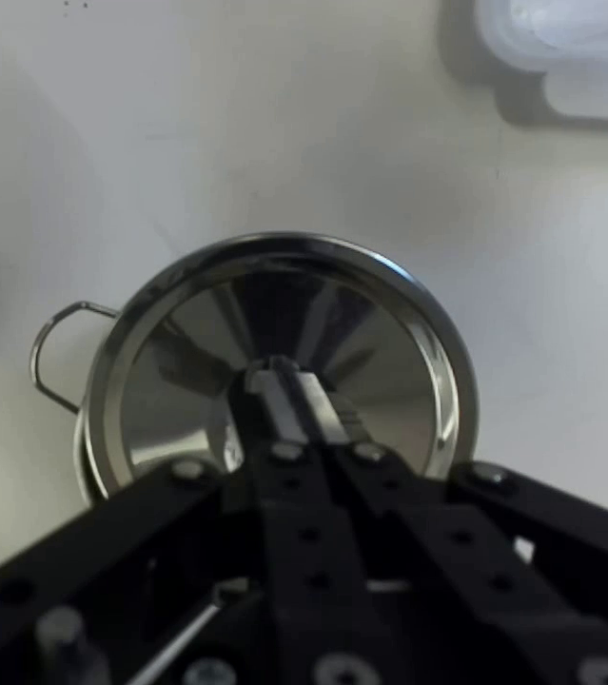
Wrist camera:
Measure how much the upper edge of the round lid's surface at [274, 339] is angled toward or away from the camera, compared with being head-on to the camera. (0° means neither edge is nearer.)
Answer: 15° toward
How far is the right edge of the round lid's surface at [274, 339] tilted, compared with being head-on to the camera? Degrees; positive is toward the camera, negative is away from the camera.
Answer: -7
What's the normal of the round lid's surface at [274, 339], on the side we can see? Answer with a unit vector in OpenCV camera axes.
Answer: x=0.15, y=0.27, z=-0.95
